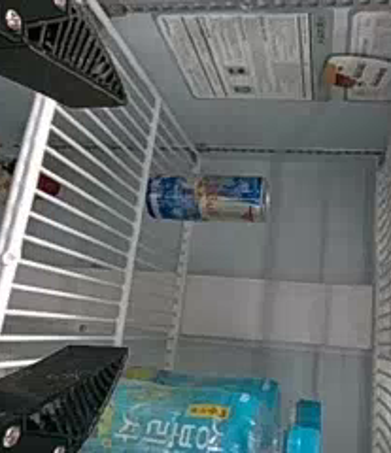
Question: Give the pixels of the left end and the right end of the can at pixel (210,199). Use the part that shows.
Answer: (148,197) and (269,200)

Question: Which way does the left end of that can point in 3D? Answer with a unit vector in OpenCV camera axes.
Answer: (-0.95, -0.03, 0.31)

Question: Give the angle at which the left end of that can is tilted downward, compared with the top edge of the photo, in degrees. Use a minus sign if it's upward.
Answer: -1

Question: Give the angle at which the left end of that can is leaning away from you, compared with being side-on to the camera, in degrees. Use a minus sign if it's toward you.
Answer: 16

